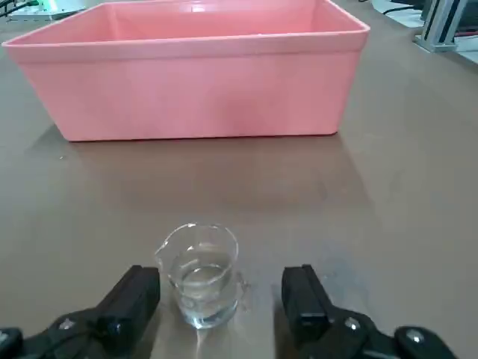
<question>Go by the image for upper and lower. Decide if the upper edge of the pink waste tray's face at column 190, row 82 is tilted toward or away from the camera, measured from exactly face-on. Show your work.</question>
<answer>Normal (right, down, forward): x=-0.02, y=0.70, z=-0.71
Result: toward</answer>
